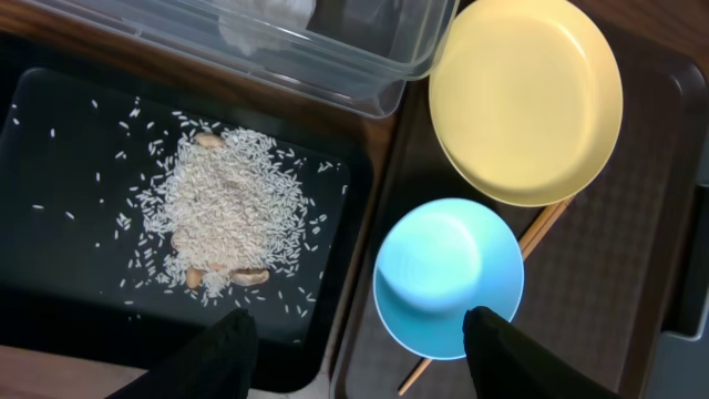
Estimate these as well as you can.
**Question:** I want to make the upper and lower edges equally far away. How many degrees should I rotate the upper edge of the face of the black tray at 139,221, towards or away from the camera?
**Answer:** turn it 5 degrees away from the camera

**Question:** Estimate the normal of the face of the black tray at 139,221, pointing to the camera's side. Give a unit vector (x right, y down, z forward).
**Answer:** [0.18, 0.02, -0.98]

